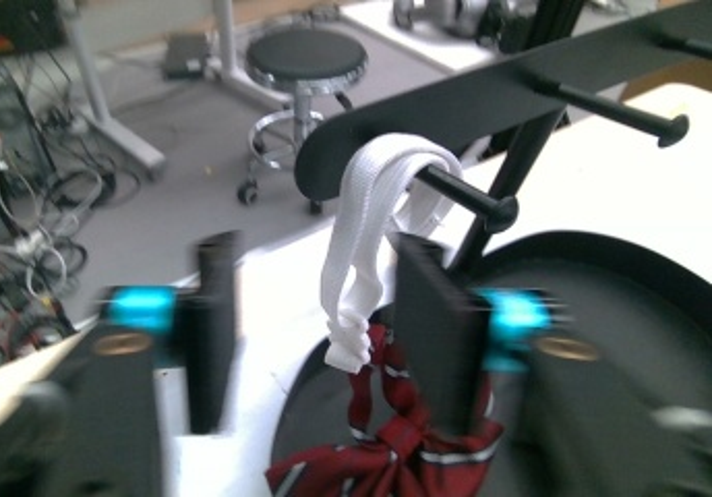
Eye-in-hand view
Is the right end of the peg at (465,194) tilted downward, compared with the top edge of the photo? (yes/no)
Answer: yes
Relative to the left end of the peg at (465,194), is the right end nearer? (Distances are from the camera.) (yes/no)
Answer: yes
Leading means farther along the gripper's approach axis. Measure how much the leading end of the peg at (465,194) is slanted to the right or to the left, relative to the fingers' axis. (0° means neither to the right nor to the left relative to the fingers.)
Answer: to the left by 45 deg
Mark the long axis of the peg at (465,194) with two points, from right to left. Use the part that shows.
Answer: (514,221) and (419,168)
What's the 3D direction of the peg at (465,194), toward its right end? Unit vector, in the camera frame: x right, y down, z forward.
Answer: (0.74, 0.55, -0.38)
